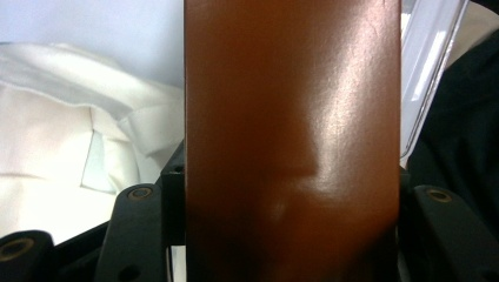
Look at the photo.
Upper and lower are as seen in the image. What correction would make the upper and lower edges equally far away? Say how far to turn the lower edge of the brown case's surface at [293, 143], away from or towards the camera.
Turn it 3 deg towards the camera

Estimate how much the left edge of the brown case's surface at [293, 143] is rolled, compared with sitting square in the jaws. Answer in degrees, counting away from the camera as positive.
1

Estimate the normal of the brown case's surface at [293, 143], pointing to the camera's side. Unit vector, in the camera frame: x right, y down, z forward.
[-0.02, 0.05, -1.00]

